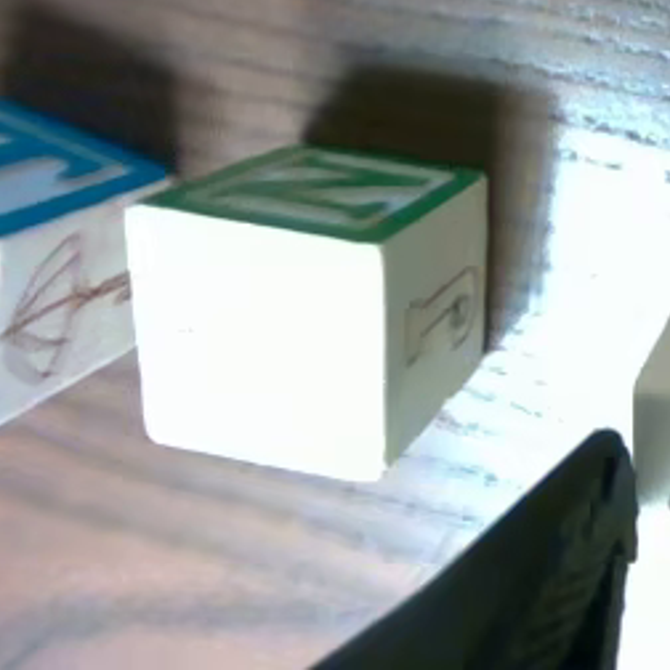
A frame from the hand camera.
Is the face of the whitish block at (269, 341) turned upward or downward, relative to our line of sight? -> down
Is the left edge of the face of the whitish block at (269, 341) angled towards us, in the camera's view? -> no
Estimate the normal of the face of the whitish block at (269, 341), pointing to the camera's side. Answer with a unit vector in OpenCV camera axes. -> x=-0.54, y=0.41, z=-0.74
